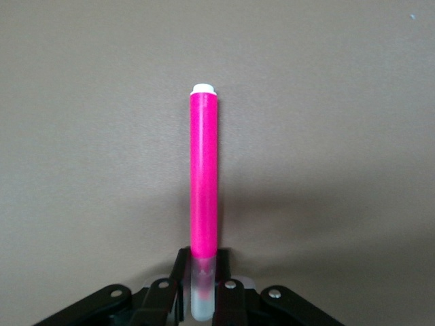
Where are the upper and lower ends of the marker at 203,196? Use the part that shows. 204,83 and 203,320
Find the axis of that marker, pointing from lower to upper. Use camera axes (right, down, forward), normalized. x=0.01, y=-1.00, z=-0.09
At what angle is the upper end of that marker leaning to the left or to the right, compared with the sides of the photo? 0 degrees
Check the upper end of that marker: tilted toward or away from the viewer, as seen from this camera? toward the viewer
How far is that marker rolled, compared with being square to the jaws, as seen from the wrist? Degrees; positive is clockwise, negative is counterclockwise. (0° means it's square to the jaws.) 2
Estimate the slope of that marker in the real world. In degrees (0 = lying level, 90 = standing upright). 3 degrees
